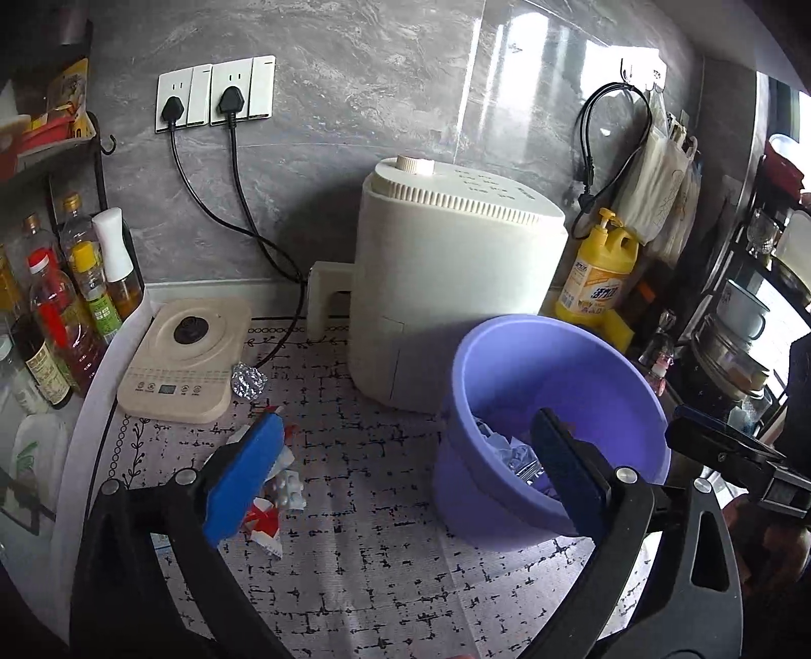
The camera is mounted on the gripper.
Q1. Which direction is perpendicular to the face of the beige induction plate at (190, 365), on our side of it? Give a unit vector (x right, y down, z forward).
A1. x=0.14, y=-0.76, z=-0.63

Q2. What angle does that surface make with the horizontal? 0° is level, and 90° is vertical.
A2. 0°

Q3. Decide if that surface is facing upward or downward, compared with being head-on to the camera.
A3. Upward

